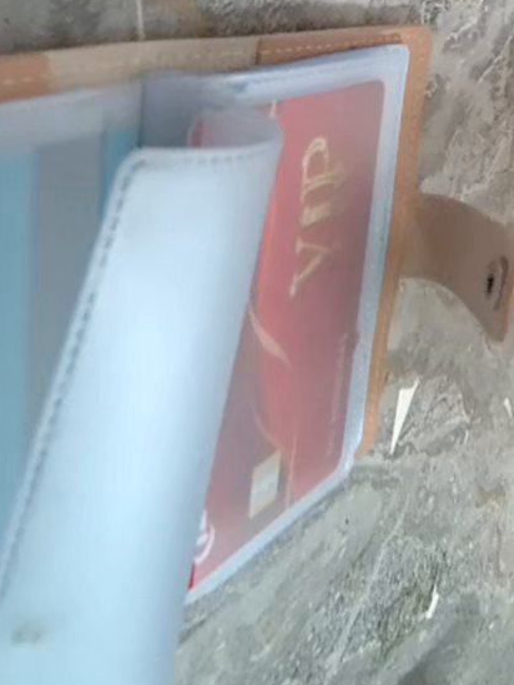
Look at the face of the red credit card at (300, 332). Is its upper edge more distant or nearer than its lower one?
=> nearer
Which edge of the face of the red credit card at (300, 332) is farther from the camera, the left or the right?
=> right
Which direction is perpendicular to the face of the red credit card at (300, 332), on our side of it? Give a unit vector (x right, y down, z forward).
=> x=0.75, y=0.38, z=-0.54
